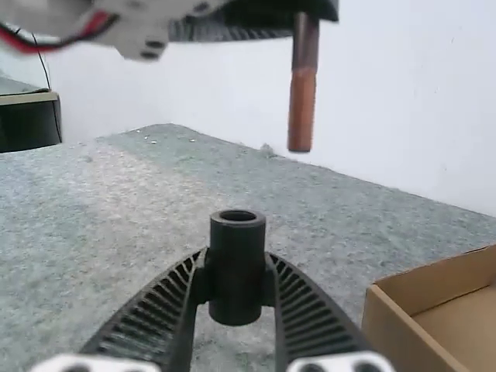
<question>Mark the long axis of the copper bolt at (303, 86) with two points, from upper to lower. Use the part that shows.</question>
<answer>(307, 12) and (299, 152)</answer>
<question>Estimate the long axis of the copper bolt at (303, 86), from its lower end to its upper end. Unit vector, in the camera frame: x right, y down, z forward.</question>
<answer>[0.02, -0.98, -0.21]</answer>
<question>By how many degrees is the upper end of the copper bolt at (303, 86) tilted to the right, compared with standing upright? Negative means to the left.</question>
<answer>-2</answer>
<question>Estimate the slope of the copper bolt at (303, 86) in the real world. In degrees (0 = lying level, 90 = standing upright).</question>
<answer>79 degrees</answer>
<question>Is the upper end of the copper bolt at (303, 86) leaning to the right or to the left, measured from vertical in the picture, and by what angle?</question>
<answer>3 degrees right</answer>
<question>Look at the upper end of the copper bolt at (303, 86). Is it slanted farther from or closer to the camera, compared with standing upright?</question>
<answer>farther</answer>
